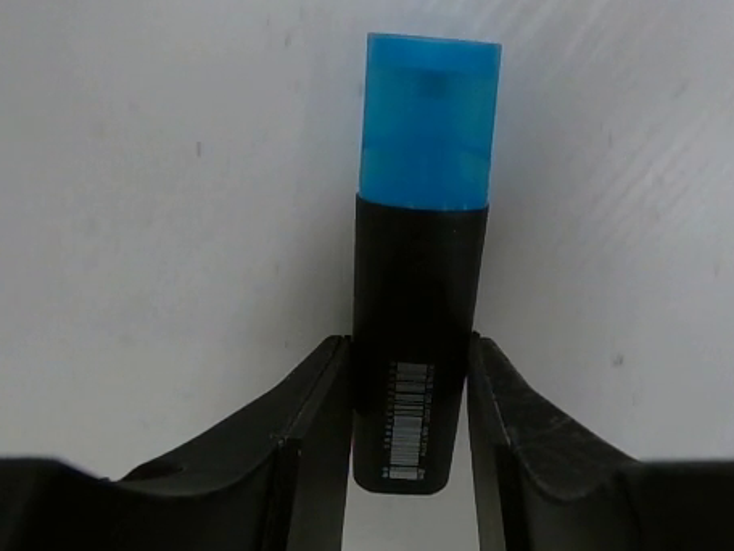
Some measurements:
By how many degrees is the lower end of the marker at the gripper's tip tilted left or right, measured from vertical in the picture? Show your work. Ends: lower (396,492); upper (436,38)
Result: 5° left
